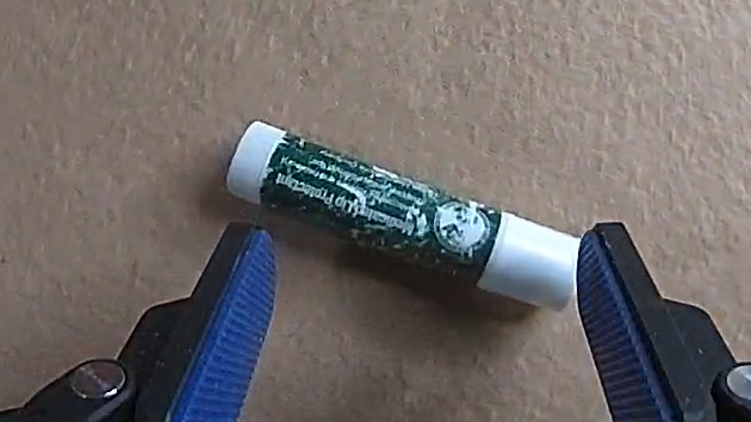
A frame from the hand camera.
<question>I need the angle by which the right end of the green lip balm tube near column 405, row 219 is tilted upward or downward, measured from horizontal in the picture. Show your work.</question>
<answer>Ends: right column 579, row 278; left column 233, row 152
Result: 20° downward</answer>
